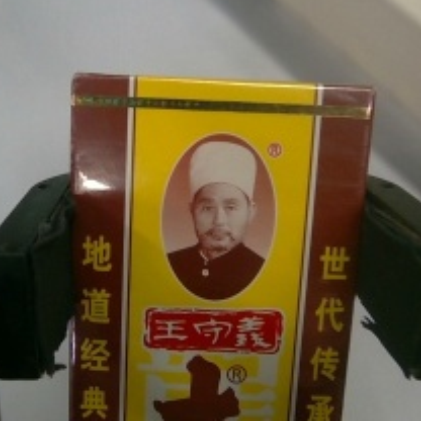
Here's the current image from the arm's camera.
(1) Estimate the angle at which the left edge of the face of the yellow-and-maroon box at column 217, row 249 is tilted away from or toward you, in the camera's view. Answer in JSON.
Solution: {"direction": "toward", "degrees": 5}
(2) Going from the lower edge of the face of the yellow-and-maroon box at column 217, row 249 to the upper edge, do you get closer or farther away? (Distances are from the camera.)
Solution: closer
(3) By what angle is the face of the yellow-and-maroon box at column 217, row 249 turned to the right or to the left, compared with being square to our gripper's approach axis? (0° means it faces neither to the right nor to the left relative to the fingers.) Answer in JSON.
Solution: {"direction": "left", "degrees": 1}
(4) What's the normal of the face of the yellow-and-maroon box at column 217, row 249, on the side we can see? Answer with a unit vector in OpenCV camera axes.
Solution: (0.07, 0.17, -0.98)
